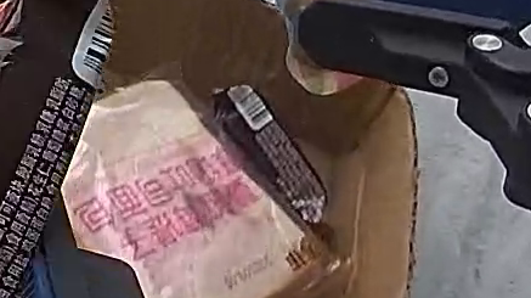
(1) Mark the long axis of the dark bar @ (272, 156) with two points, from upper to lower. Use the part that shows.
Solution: (219, 89) and (323, 225)
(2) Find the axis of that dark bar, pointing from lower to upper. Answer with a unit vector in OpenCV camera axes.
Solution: [-0.62, -0.78, 0.05]
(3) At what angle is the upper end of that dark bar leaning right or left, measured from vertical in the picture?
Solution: 38° left.
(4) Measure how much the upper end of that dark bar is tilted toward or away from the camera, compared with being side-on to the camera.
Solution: 2° away.
